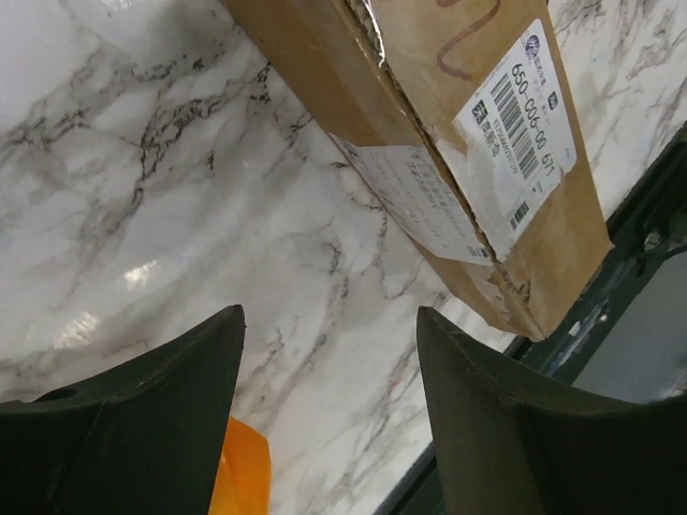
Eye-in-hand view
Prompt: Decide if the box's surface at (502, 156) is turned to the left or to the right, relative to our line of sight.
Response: To the right

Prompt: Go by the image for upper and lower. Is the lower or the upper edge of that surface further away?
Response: The lower edge

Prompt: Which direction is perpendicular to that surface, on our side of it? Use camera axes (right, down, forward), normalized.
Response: x=0.56, y=0.32, z=-0.77

